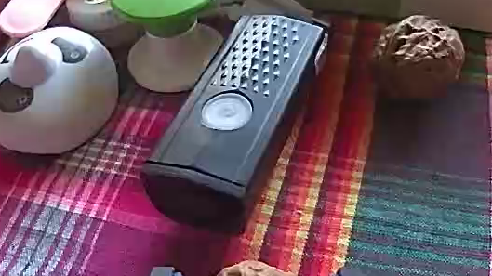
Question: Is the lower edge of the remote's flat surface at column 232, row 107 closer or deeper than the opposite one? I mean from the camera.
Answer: closer

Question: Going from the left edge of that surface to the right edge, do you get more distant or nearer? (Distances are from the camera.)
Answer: nearer

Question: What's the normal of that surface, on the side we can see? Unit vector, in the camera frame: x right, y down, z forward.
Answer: x=-0.09, y=-0.67, z=-0.74

